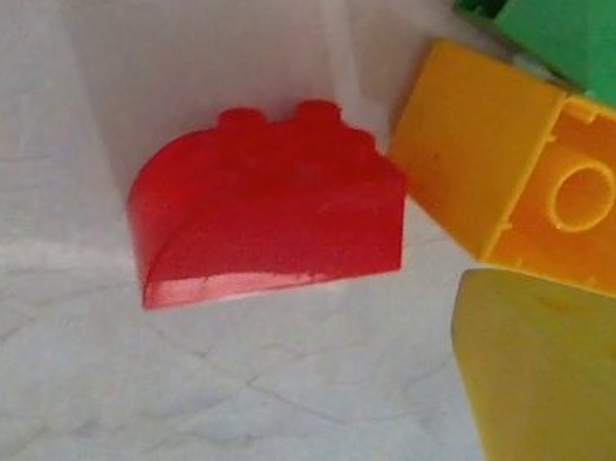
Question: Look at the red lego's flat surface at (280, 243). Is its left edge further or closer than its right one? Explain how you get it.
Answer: Normal (right, down, forward): (0.25, 0.54, -0.80)
Result: Closer

